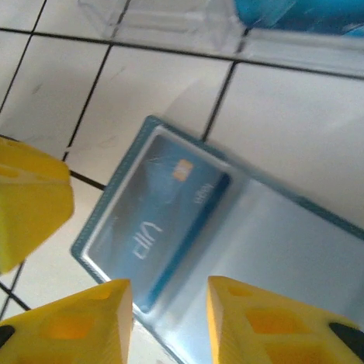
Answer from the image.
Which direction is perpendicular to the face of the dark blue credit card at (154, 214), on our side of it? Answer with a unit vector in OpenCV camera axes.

(-0.42, -0.20, -0.89)

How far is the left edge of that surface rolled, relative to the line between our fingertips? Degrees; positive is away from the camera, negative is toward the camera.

27

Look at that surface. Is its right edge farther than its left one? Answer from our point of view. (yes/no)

no

